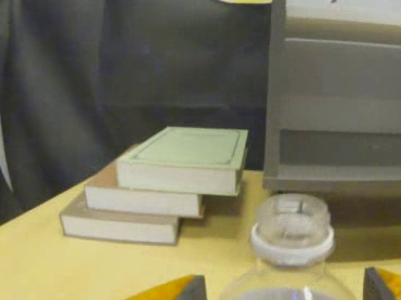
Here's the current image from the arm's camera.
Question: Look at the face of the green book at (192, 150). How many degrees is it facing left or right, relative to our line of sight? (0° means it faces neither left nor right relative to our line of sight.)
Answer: left by 1 deg

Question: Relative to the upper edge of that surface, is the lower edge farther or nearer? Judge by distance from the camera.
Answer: nearer

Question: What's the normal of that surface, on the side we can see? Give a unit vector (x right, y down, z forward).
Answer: [0.00, -0.96, -0.28]

